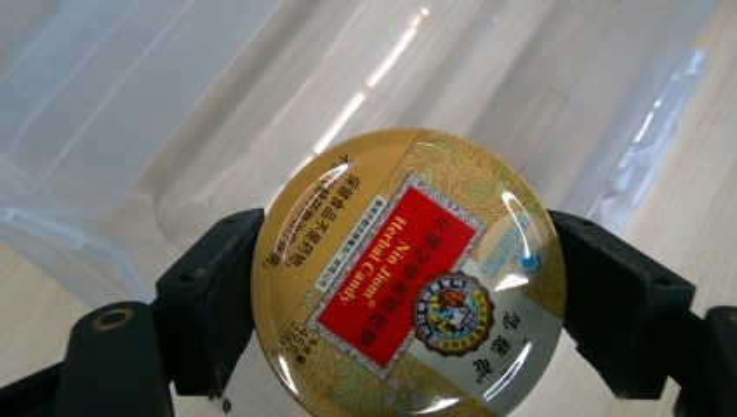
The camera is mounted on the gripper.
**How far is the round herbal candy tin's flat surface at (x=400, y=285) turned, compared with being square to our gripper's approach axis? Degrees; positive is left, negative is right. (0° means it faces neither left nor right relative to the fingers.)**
0

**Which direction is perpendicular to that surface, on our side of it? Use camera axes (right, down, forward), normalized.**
[0.00, -0.10, -1.00]

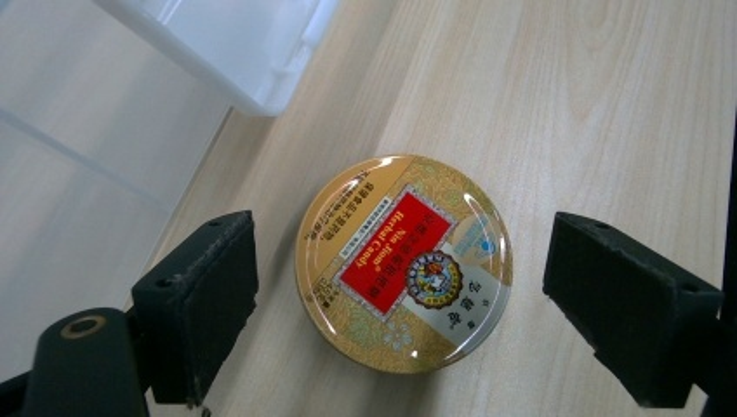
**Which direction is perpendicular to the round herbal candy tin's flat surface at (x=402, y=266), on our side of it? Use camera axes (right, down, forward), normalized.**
[0.05, -0.25, -0.97]

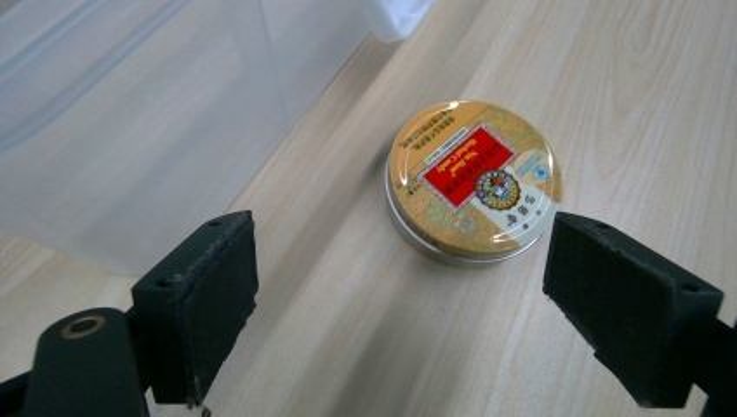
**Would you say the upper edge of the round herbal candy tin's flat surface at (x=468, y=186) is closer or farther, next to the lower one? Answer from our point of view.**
Farther.

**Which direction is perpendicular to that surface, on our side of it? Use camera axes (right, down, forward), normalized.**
[0.04, -0.40, -0.91]

